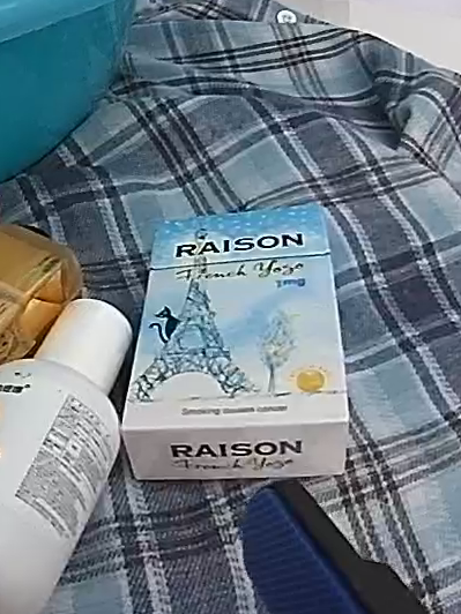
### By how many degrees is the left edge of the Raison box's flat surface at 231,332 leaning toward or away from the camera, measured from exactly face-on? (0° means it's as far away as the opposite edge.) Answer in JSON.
{"direction": "away", "degrees": 8}

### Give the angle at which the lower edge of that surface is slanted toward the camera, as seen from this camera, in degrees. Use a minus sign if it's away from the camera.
46

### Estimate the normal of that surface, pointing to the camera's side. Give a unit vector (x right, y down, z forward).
[-0.10, -0.74, -0.67]

